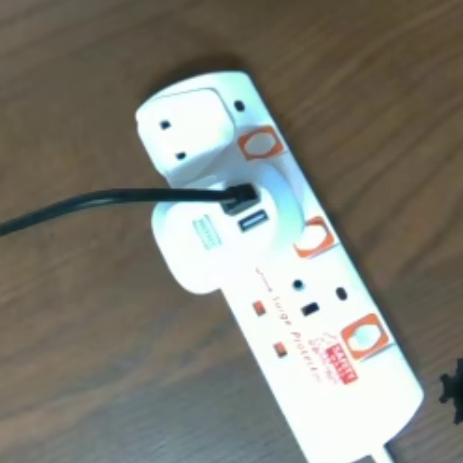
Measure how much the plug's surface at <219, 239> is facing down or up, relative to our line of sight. 7 degrees down
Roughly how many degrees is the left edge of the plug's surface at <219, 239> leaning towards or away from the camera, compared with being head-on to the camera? 1 degree away from the camera
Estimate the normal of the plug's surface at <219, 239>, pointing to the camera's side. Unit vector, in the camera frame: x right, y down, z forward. x=0.01, y=0.10, z=-0.99
